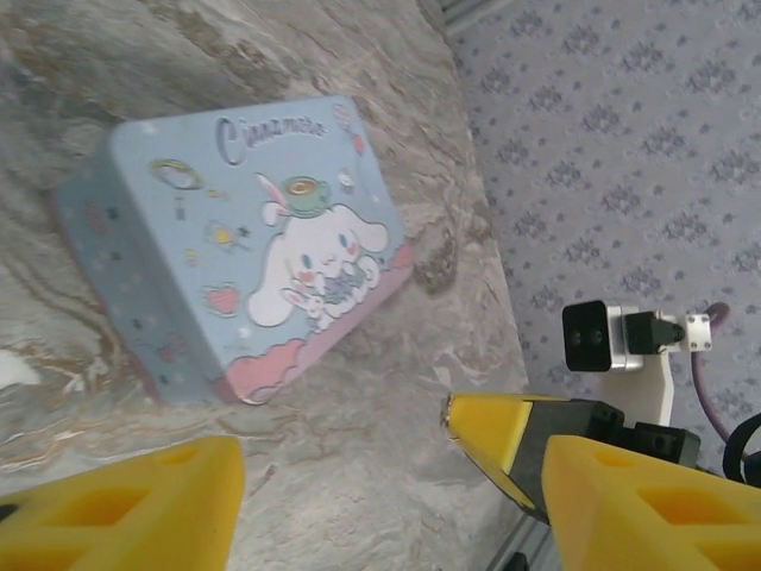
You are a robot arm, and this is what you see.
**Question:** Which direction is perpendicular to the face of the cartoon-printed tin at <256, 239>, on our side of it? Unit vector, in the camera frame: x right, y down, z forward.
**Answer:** (0.79, -0.18, -0.58)

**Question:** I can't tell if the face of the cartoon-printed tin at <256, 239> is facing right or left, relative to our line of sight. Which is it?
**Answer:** right

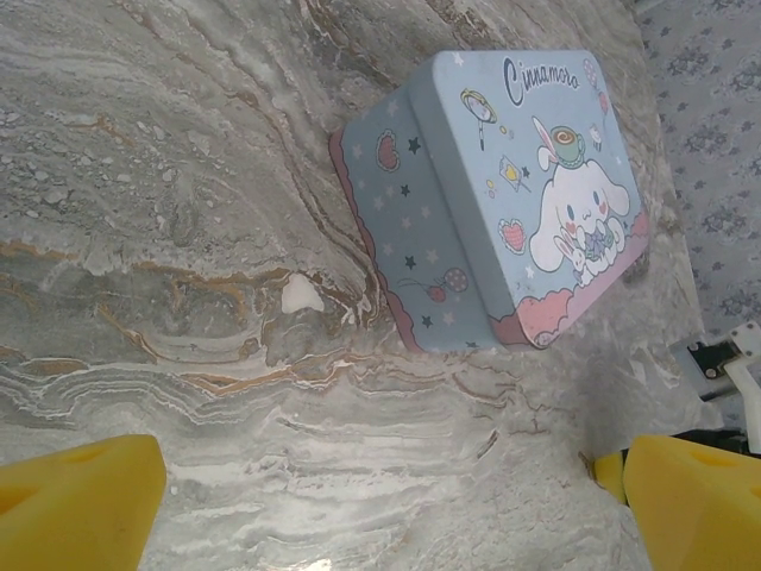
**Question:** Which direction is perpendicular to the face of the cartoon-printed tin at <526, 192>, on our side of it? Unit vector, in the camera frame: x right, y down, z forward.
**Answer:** (0.65, -0.16, -0.74)

